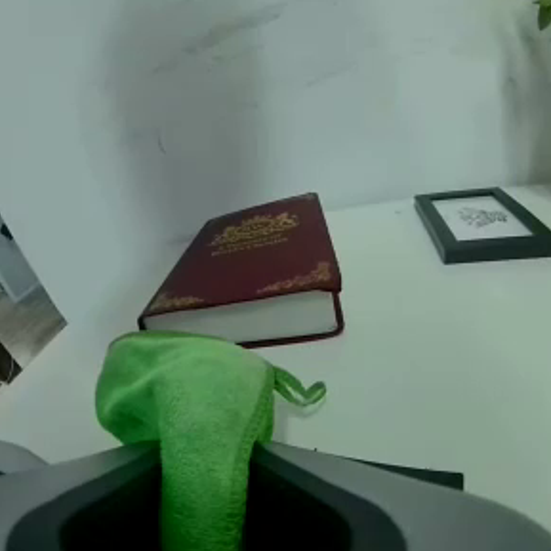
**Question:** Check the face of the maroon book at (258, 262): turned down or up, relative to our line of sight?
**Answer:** up

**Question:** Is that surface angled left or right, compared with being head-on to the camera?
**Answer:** left

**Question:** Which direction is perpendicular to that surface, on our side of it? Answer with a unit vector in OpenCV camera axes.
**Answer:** x=-0.25, y=-0.84, z=-0.48

